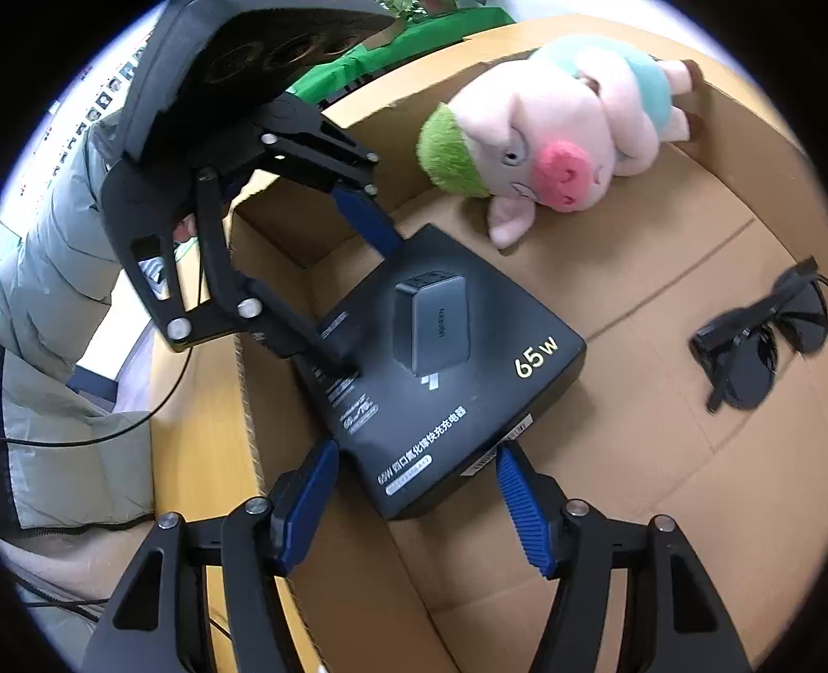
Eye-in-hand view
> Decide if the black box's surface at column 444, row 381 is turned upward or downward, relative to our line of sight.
Up
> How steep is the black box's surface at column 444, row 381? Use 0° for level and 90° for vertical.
2°
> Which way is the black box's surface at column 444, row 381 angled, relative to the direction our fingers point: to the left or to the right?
Left
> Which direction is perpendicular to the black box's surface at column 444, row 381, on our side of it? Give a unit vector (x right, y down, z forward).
(-0.38, -0.40, -0.83)
